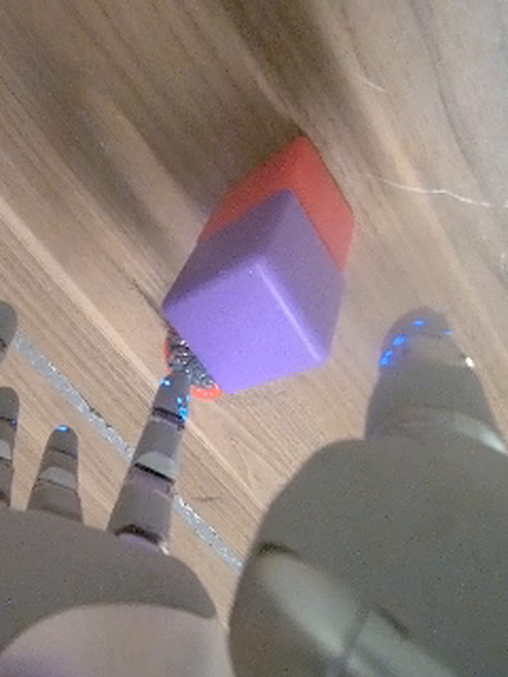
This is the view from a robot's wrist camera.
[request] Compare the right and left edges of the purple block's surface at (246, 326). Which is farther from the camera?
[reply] Left
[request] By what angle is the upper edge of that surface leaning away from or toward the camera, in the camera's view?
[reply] 41 degrees toward
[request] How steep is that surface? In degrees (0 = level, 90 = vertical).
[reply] 3 degrees
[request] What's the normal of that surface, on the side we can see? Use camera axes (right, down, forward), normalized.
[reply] x=-0.21, y=0.65, z=-0.73
